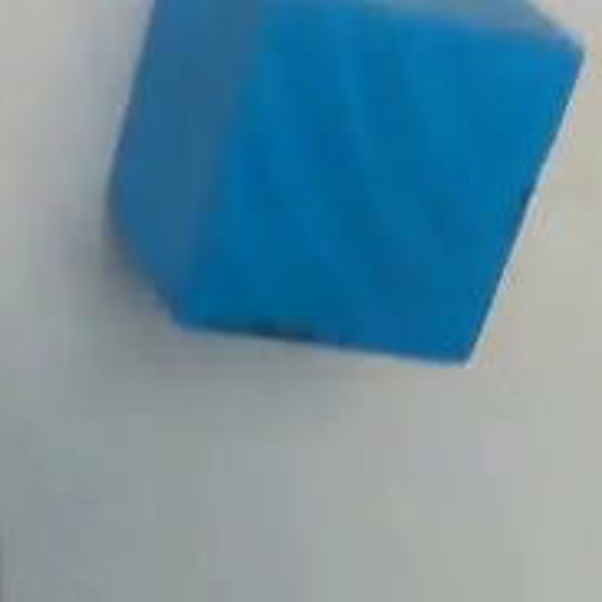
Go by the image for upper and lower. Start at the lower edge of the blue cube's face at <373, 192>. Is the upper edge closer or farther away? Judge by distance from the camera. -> Closer
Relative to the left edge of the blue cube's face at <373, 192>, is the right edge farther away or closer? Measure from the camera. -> Farther away
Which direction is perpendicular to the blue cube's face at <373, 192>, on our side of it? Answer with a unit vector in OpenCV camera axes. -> [0.26, 0.49, -0.83]
